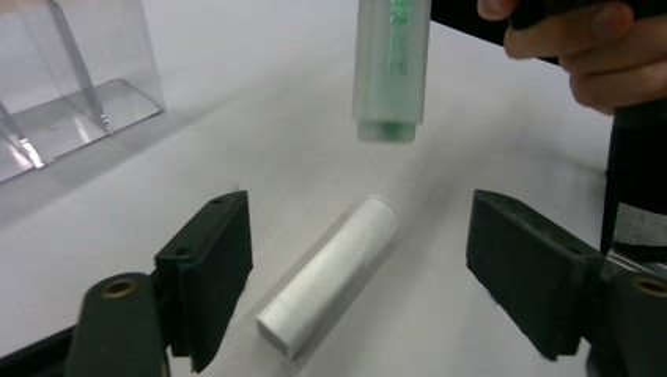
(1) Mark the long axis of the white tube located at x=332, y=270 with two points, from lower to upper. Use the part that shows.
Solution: x=268, y=340 and x=390, y=205
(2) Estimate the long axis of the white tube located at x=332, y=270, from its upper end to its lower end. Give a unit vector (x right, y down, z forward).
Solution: [-0.61, 0.54, -0.57]
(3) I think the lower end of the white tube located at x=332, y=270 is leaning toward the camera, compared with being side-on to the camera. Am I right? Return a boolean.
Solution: True
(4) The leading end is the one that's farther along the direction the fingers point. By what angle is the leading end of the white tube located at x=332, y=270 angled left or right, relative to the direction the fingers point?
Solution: 41° right
